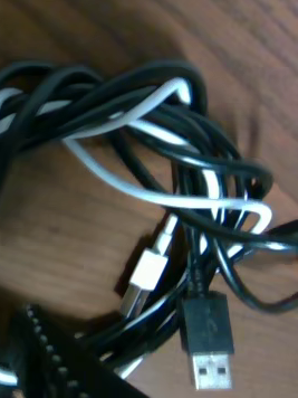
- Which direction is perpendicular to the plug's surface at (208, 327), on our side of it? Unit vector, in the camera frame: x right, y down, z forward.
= x=0.40, y=-0.19, z=-0.90
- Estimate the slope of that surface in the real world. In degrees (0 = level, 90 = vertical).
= 36 deg
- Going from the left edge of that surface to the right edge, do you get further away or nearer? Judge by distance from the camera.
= further away
